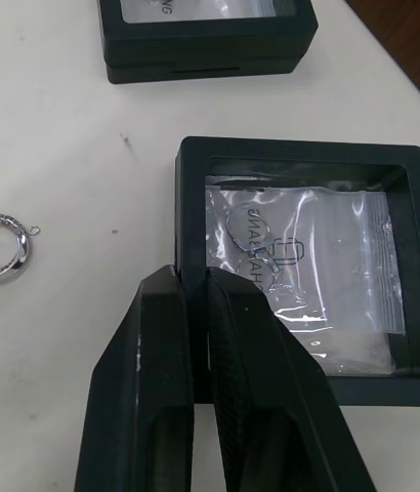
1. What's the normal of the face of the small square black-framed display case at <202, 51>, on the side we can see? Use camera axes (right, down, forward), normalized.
x=0.18, y=0.90, z=-0.41
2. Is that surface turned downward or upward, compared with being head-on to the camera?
Downward
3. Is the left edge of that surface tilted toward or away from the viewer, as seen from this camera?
Toward the viewer
